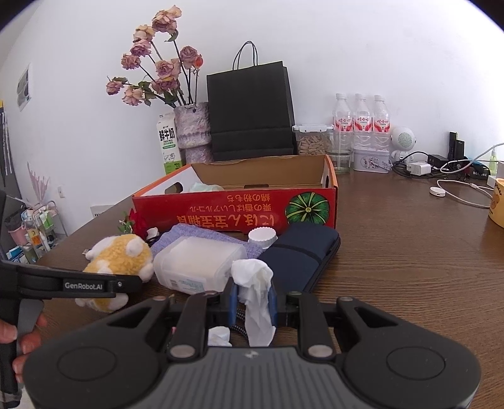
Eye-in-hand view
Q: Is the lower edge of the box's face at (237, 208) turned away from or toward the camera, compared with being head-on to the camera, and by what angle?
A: away from the camera by 28°
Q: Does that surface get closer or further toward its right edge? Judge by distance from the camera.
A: closer
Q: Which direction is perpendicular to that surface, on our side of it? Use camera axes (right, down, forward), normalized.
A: (-0.22, 0.44, -0.87)
